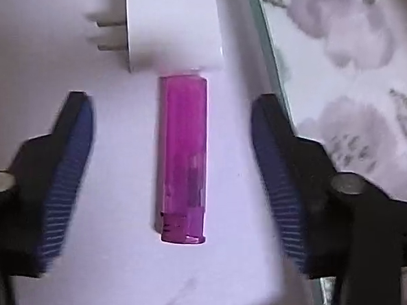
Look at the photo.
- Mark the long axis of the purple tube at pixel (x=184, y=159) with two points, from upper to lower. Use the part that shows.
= (x=185, y=75) and (x=182, y=243)
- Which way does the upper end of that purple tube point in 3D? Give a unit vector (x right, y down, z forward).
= [0.00, -1.00, 0.07]
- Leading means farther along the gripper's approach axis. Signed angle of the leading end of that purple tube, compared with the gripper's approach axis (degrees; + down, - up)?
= -49
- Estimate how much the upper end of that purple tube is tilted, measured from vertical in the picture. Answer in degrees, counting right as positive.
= 1
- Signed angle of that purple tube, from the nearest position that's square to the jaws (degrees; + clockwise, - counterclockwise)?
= 2
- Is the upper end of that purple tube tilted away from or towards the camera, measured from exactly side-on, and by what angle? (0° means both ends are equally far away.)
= Away by 3 deg.
